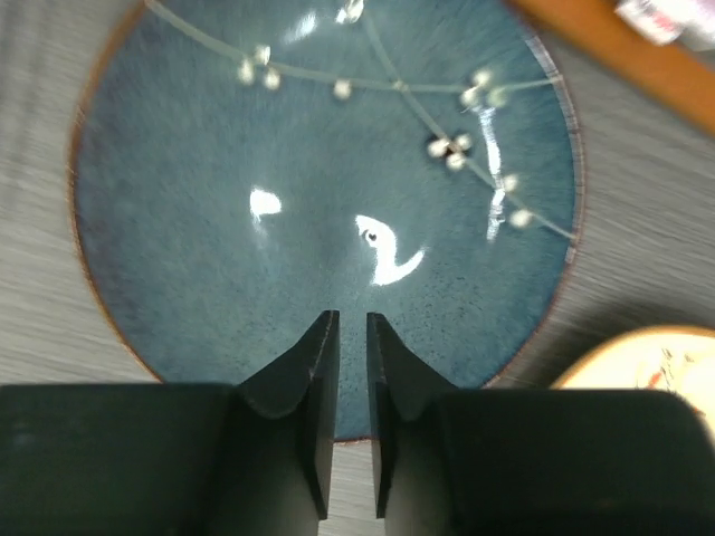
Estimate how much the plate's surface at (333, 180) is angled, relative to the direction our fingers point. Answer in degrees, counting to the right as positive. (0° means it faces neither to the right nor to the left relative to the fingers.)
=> 6
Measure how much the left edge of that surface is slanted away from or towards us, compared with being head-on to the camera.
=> towards by 2°
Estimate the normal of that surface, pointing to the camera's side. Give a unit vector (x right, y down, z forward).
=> (0.09, 0.23, -0.97)
